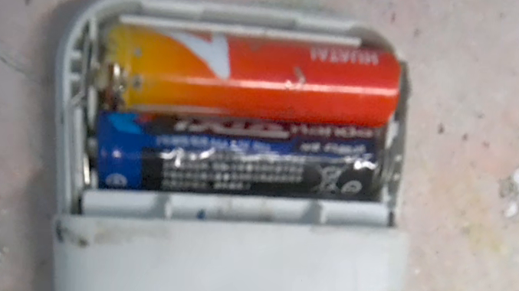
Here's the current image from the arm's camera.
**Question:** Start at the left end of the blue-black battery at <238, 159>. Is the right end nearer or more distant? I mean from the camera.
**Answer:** More distant.

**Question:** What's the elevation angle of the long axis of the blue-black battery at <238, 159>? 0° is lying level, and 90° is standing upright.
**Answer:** 0 deg.

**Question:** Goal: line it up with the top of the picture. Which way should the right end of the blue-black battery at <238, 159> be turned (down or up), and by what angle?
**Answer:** Turn it up by 2 deg.

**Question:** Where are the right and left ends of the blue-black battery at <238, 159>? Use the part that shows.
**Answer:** <384, 164> and <95, 154>

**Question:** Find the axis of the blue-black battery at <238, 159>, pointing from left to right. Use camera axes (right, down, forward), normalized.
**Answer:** [0.97, 0.05, 0.23]

